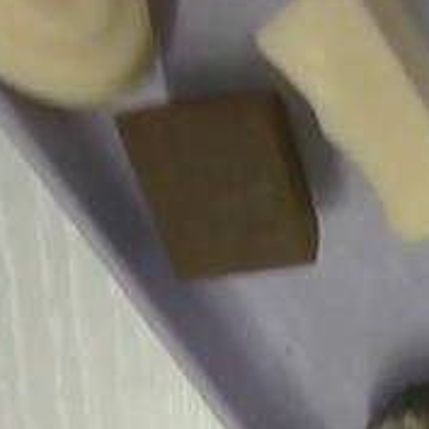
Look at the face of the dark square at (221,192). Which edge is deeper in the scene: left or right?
Left
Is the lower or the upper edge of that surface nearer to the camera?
Upper
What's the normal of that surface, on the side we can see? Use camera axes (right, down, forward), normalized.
(-0.25, 0.19, -0.95)
